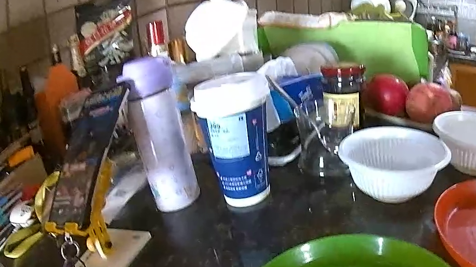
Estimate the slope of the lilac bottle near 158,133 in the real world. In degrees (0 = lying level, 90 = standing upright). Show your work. Ends: upper 145,56; lower 179,210
Axis, lower to upper (right, down, forward): (-0.16, -0.94, -0.31)
Up: (-0.19, -0.92, -0.34)
Result: 87 degrees
